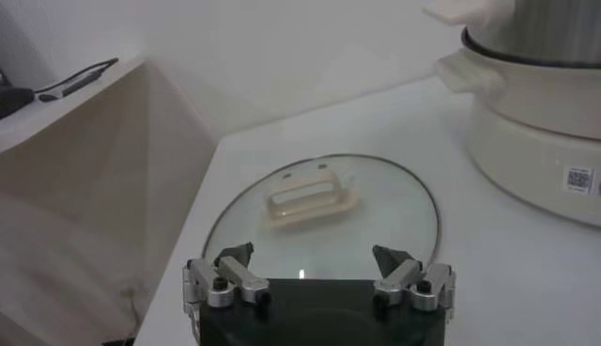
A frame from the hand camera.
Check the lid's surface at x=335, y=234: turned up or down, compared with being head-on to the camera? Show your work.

Normal (right, down, forward): x=-0.28, y=-0.76, z=-0.58
Result: Up.

